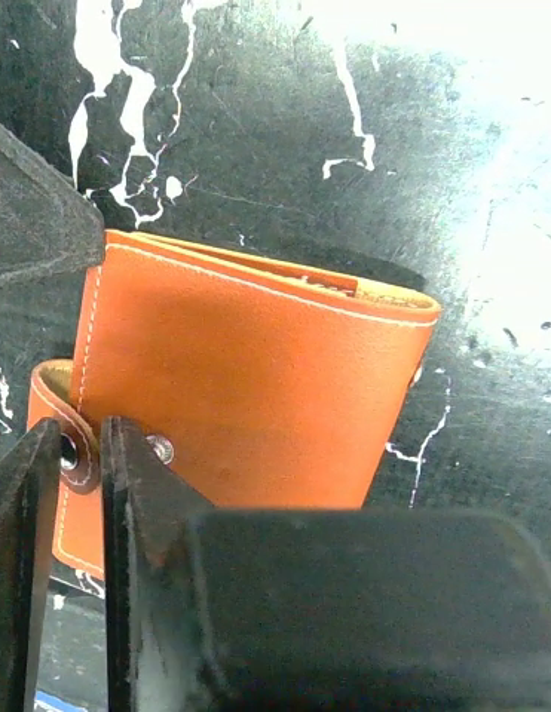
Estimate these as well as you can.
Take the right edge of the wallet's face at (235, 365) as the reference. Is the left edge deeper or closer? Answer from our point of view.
Deeper

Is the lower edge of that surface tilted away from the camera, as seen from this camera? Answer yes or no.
Yes

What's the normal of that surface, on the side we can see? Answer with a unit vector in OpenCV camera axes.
[-0.14, 0.36, -0.92]

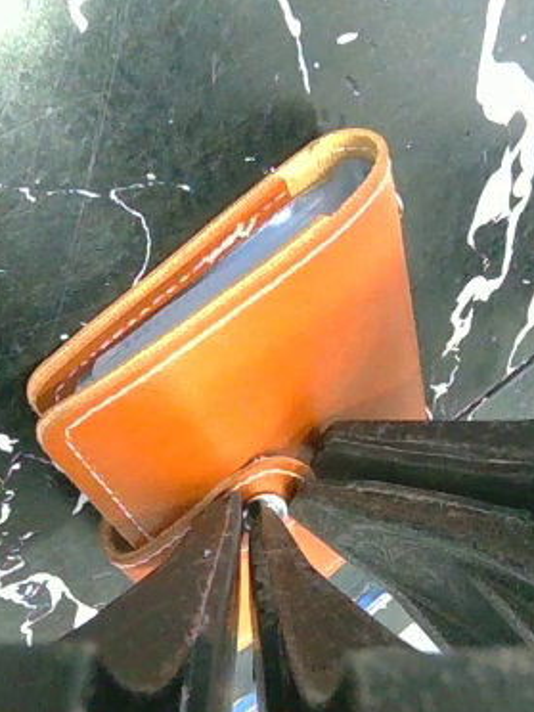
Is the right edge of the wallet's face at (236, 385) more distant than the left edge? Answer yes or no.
Yes

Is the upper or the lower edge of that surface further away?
Lower

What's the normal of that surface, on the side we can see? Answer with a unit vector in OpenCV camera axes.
[0.59, 0.51, -0.62]

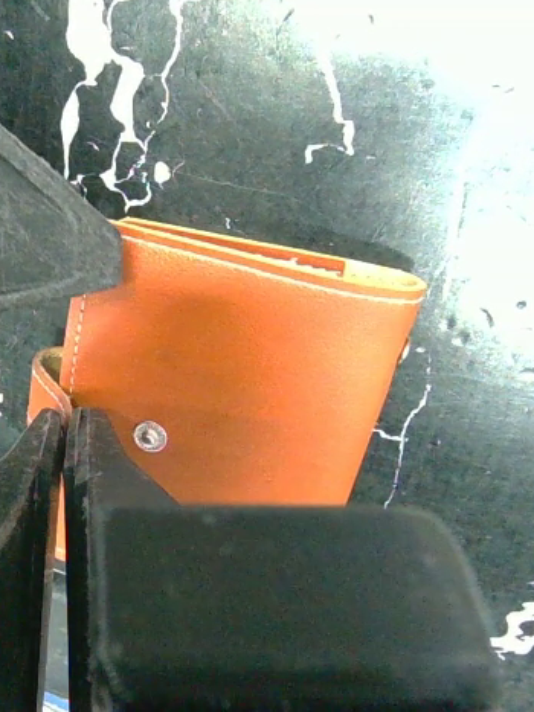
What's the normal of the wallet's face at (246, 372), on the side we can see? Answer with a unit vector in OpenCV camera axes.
[0.02, 0.37, -0.93]

